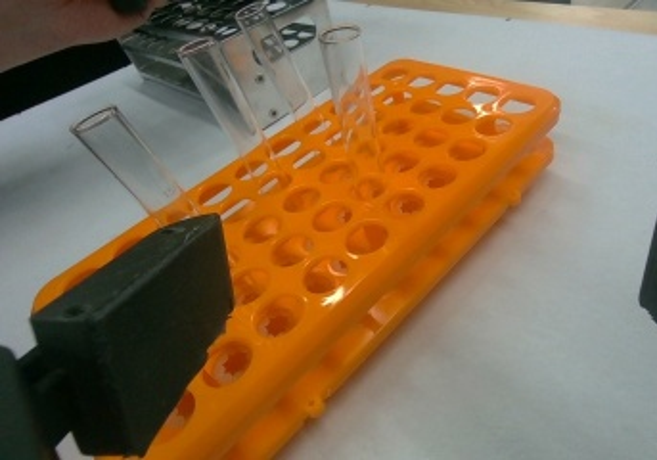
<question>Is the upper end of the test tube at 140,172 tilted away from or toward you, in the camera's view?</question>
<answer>toward</answer>
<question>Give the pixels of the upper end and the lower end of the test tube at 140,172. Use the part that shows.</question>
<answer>89,115 and 185,222</answer>
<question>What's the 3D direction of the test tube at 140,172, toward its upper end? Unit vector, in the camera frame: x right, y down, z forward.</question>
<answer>[-0.35, -0.65, -0.67]</answer>
